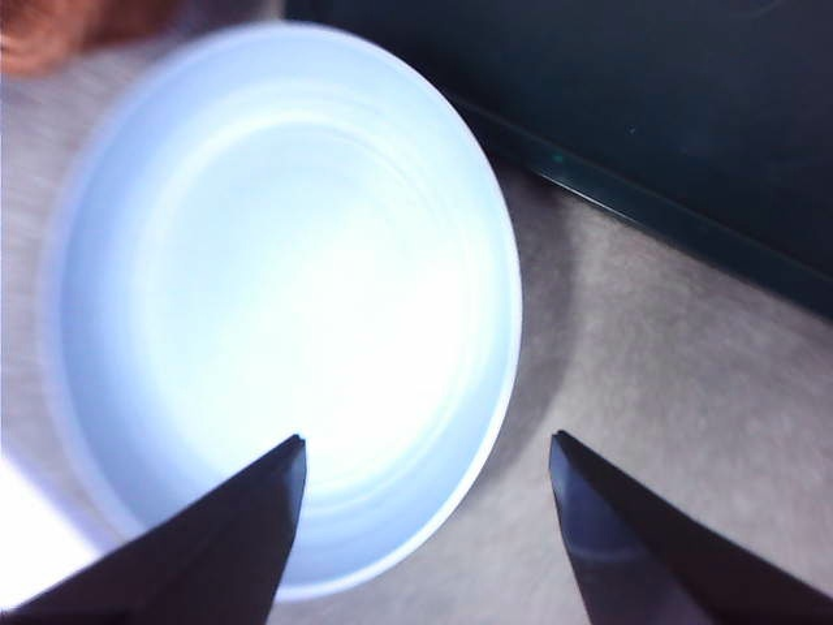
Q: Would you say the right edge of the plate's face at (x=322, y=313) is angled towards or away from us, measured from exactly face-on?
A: towards
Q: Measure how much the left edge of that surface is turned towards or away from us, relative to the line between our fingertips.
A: away by 22 degrees
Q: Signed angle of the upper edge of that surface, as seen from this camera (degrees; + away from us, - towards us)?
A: 1
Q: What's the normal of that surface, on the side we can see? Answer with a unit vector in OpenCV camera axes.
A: (-0.38, -0.01, -0.92)
